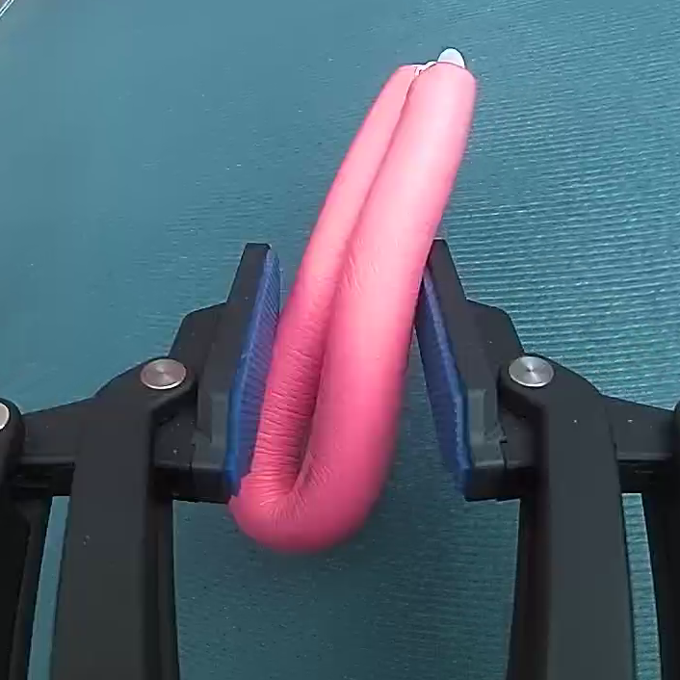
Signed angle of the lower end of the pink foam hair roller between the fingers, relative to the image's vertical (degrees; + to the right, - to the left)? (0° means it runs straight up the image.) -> -16
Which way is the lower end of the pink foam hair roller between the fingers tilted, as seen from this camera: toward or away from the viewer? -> Toward.
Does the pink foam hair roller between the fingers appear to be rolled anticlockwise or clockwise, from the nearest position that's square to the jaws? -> Clockwise.
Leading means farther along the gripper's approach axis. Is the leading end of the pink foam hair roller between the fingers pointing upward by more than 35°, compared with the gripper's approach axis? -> Yes.
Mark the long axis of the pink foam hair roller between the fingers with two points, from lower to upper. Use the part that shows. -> (281, 551) and (428, 43)
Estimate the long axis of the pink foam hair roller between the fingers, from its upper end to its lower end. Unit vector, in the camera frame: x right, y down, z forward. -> x=-0.28, y=0.96, z=-0.10
